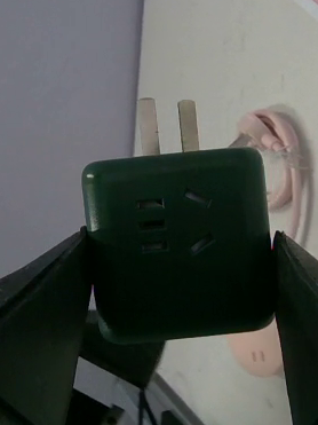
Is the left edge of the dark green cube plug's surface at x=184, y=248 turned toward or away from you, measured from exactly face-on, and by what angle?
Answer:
1 degree away
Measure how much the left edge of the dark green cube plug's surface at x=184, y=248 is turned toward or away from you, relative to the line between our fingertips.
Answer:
2 degrees toward
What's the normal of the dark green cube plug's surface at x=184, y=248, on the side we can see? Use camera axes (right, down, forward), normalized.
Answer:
x=-0.07, y=0.06, z=-1.00
